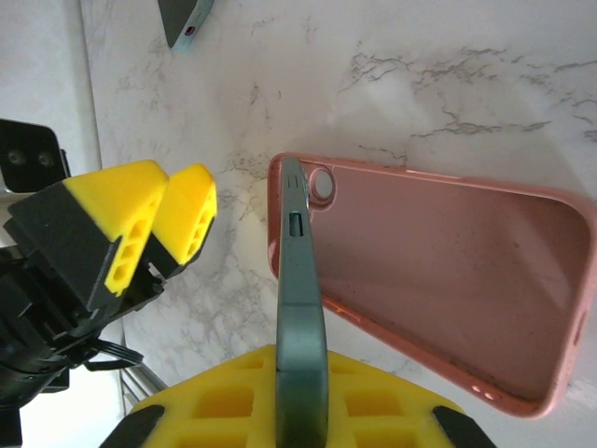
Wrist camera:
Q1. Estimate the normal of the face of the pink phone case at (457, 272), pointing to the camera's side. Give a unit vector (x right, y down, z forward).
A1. (-0.78, 0.10, -0.62)

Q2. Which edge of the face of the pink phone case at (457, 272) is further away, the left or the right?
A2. Left.

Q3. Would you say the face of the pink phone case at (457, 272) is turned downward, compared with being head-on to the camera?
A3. Yes.

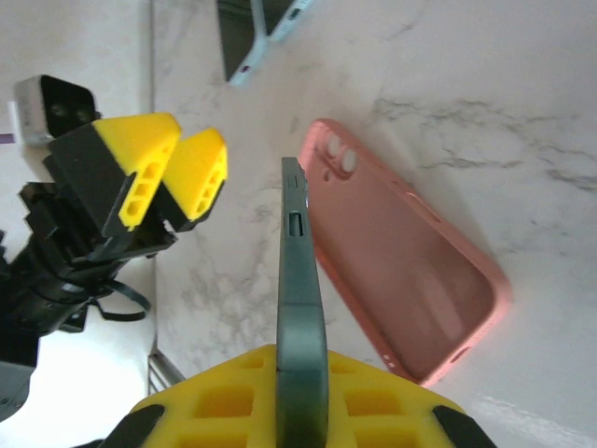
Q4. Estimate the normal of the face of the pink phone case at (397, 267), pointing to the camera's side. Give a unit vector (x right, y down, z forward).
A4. (-0.84, 0.00, -0.55)

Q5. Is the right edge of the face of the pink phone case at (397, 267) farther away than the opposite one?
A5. No.

